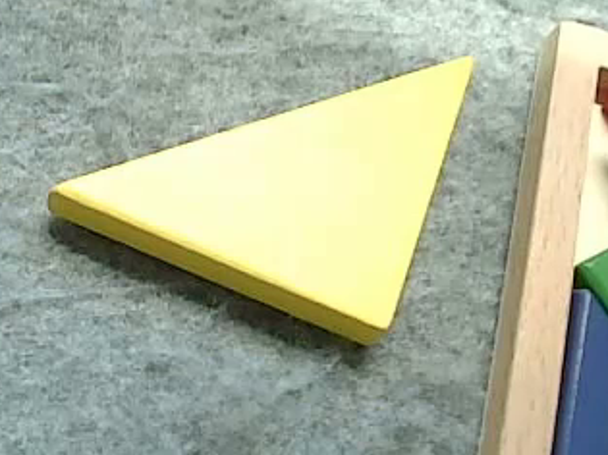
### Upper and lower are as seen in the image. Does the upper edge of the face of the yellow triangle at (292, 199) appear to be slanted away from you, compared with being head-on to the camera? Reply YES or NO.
YES

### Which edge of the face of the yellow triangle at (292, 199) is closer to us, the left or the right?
the left edge

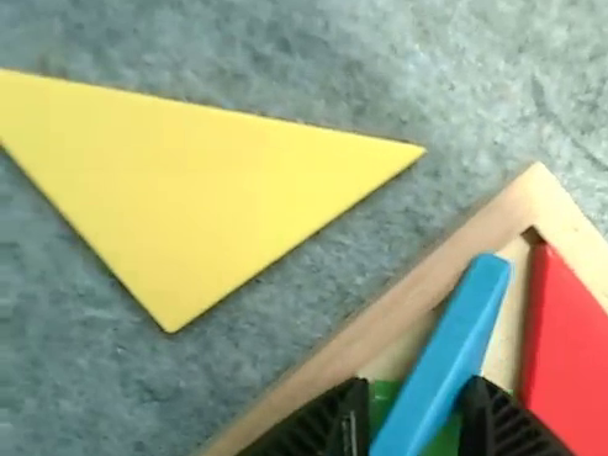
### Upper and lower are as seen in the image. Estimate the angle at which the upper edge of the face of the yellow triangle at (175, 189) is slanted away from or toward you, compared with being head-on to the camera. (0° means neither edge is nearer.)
5° toward me

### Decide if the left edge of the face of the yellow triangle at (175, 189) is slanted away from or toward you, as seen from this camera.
away from me

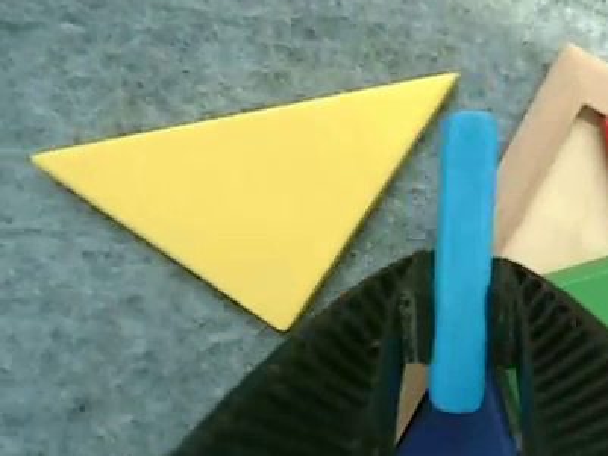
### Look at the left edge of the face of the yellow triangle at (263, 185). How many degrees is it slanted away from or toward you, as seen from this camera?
22° away from me

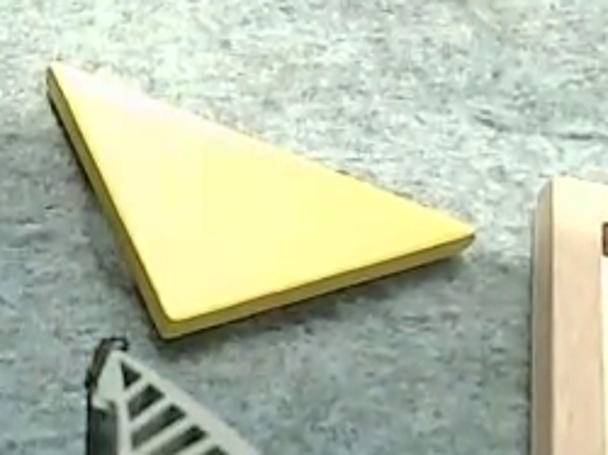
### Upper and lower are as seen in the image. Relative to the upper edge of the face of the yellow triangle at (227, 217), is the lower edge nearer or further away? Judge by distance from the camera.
nearer

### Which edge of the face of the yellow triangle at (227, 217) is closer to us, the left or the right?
the left edge

